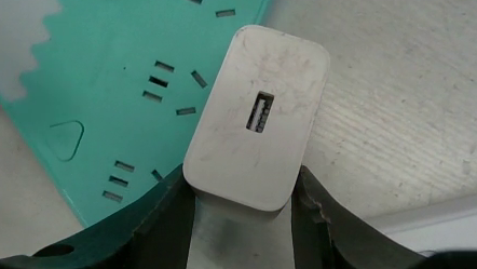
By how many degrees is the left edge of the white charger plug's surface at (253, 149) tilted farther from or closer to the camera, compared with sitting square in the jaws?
2° closer.
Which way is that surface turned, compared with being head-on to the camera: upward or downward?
Up.
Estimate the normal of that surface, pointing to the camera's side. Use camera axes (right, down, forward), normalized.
[-0.02, -0.28, -0.96]
